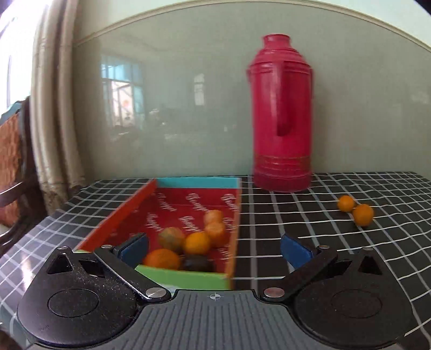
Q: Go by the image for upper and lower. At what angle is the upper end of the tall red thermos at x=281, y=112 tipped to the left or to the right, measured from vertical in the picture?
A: To the left by 1 degree.
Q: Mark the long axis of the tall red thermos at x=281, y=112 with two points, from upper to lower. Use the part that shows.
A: x=275, y=33 and x=279, y=192
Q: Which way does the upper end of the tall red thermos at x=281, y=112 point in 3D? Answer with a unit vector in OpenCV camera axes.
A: x=-0.07, y=-0.94, z=-0.34
